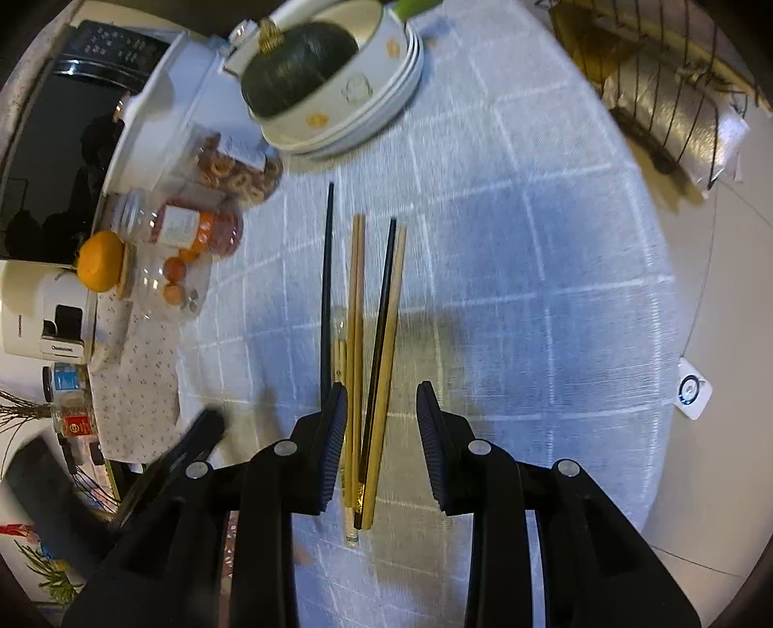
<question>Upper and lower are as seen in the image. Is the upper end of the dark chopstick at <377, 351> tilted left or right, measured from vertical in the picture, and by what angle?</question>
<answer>7 deg right</answer>
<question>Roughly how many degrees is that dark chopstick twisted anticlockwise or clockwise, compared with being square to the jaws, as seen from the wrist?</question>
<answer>7 deg clockwise</answer>
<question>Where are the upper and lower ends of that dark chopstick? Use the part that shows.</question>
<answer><394, 217> and <360, 484></answer>
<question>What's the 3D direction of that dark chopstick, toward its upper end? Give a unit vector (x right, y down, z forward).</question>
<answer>x=0.13, y=-0.99, z=0.00</answer>
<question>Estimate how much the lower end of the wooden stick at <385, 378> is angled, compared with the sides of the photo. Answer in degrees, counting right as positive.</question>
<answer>-7</answer>
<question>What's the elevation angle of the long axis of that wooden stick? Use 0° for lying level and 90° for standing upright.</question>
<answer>1 deg</answer>
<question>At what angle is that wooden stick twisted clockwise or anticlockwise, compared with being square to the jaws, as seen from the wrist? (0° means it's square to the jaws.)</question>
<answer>7 deg clockwise</answer>
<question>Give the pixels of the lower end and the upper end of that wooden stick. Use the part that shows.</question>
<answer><365, 529> and <402, 225></answer>
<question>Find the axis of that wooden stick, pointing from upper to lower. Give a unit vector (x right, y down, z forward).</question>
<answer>x=-0.11, y=0.99, z=-0.01</answer>
